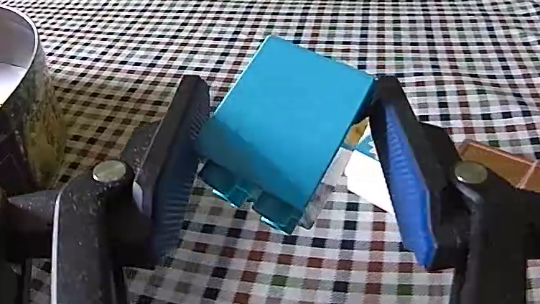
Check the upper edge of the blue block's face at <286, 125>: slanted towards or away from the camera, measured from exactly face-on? away from the camera
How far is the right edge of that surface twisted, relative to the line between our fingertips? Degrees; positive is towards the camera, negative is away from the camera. 5
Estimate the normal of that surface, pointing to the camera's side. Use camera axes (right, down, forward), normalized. x=-0.12, y=-0.31, z=-0.94
